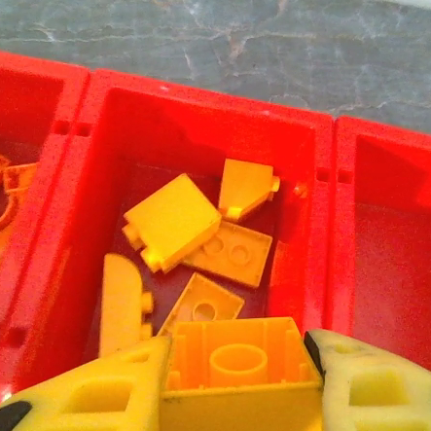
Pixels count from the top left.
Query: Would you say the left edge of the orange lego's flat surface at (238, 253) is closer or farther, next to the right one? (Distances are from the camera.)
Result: Closer.
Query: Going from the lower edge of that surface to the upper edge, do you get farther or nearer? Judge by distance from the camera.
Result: Farther.
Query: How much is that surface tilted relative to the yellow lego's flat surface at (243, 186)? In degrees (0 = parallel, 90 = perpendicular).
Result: 5°.
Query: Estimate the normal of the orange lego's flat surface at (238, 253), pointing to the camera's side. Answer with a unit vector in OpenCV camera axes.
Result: x=0.09, y=-0.33, z=-0.94
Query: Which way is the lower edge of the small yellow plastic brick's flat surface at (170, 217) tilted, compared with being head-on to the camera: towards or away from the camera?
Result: Towards.
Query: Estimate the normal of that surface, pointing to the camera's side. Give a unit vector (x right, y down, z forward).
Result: x=0.06, y=-0.31, z=-0.95
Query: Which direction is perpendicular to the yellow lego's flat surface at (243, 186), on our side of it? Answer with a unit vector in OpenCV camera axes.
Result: x=0.02, y=-0.28, z=-0.96
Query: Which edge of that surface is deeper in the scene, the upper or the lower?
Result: Upper.
